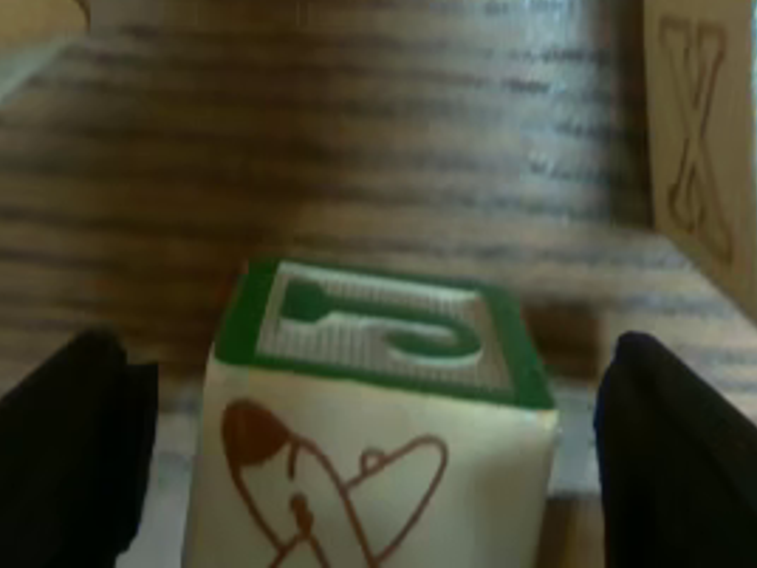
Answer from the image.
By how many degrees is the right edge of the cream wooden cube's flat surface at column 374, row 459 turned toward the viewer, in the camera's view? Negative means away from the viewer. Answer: 0
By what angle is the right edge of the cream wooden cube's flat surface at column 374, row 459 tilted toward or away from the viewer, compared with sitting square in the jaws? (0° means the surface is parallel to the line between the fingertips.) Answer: Toward by 2°.
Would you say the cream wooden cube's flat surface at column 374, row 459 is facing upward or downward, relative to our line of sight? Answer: Down.
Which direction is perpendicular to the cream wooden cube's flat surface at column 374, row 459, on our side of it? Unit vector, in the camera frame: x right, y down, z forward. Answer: x=0.01, y=0.23, z=-0.97
